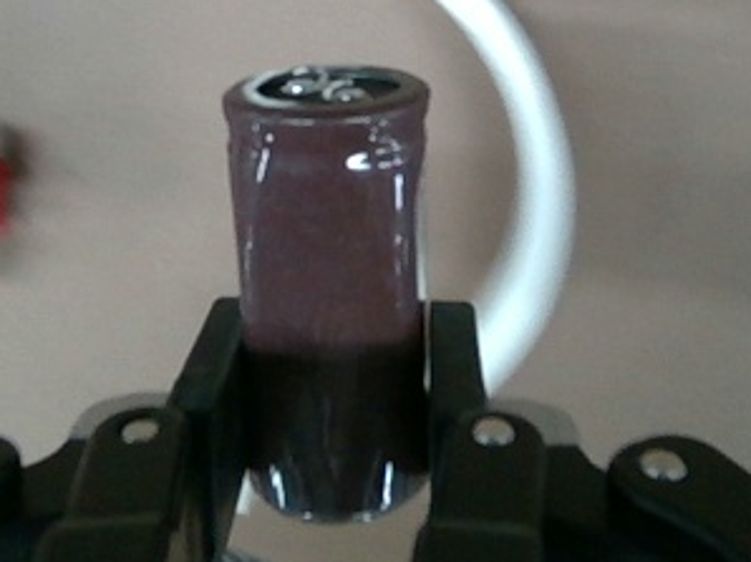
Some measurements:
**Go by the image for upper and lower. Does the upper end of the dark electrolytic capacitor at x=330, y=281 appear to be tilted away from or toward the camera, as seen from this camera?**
Toward the camera

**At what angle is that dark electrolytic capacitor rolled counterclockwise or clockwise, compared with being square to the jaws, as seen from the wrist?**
Counterclockwise by 1°

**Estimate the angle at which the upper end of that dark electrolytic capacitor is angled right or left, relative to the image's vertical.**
Left by 3°

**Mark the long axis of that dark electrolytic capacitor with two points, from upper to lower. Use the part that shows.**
x=321, y=65 and x=341, y=520

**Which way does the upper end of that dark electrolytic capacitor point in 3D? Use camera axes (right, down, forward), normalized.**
x=-0.04, y=-0.93, z=-0.35

